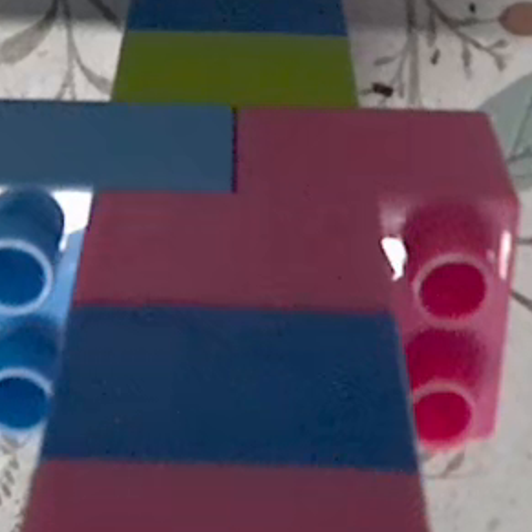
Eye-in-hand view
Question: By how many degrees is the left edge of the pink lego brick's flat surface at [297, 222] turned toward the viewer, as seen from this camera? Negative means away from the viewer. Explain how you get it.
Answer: Normal (right, down, forward): [0.05, -0.82, -0.57]
Result: 6

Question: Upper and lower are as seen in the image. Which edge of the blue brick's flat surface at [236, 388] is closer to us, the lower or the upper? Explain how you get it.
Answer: Normal (right, down, forward): [0.05, -0.83, -0.56]
Result: The lower edge

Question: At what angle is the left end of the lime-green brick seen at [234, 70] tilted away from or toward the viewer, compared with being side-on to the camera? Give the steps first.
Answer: Ends: left [113, 68]; right [356, 73]
Axis, right to left (right, down, forward): [-1.00, -0.02, 0.01]
Result: 2 degrees away from the viewer

